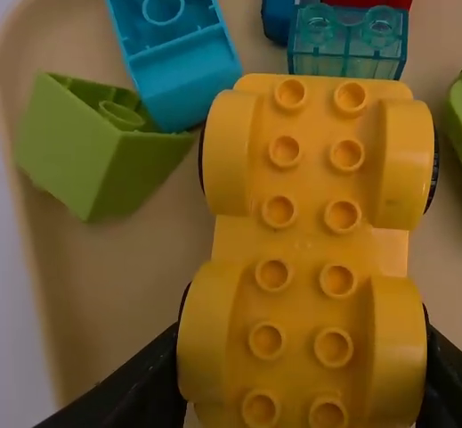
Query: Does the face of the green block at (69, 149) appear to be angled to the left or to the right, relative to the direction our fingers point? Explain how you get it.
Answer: Normal (right, down, forward): [-0.48, 0.18, -0.86]
Fingers: [0.16, -0.43, 0.89]
Result: Left
